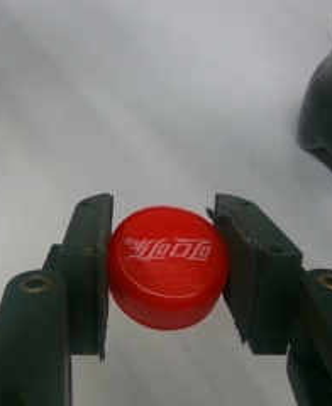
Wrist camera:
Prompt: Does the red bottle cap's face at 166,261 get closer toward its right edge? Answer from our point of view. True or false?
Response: False.

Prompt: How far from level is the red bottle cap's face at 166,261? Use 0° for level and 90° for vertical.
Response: 12 deg.

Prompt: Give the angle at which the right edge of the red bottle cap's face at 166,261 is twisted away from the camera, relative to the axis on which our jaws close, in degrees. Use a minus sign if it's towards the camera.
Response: 2

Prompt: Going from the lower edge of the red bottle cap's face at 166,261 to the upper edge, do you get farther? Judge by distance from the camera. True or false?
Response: True.

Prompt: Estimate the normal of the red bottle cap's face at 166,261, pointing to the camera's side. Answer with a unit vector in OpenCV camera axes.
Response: x=0.12, y=-0.61, z=-0.79

